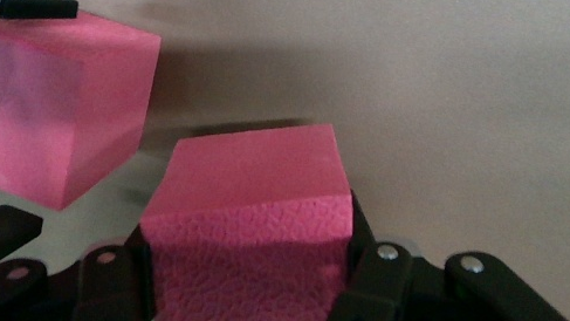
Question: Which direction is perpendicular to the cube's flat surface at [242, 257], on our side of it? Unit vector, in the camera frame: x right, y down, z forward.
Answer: x=0.00, y=0.34, z=-0.94

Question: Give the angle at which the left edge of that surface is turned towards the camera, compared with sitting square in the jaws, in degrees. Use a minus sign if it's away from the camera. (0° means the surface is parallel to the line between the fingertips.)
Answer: 0

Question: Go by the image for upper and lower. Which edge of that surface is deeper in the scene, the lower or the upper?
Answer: The lower edge.

